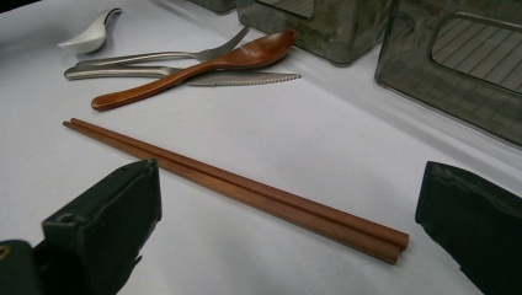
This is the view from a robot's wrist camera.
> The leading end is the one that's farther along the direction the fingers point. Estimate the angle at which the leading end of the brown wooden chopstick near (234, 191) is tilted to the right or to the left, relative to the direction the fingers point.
Left by 63°
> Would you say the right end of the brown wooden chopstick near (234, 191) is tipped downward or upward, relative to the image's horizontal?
Down
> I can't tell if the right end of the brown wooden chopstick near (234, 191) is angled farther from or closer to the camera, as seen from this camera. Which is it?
Closer
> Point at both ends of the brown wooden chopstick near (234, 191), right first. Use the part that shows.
(398, 256) and (64, 122)
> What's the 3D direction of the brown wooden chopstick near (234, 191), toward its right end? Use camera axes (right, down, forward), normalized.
x=0.88, y=0.28, z=-0.38
